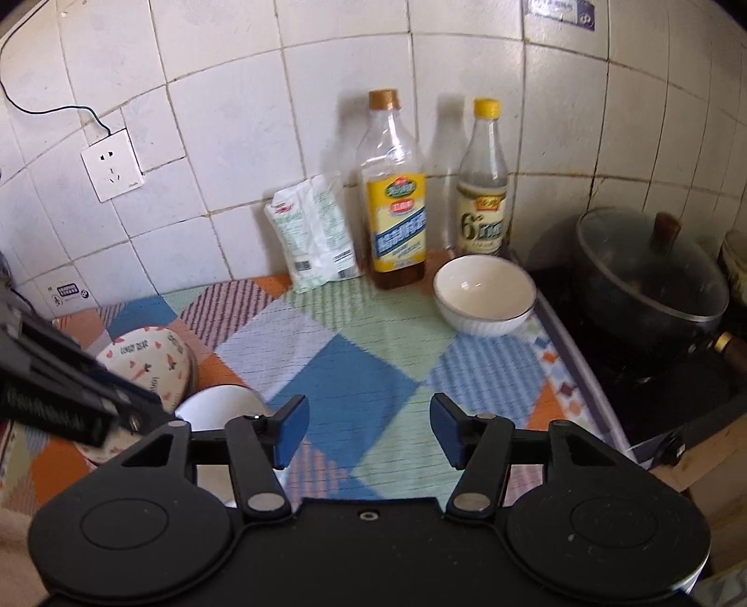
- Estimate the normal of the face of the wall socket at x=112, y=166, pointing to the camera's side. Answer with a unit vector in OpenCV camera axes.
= x=0.12, y=0.65, z=-0.75
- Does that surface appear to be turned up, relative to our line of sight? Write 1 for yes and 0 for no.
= 0
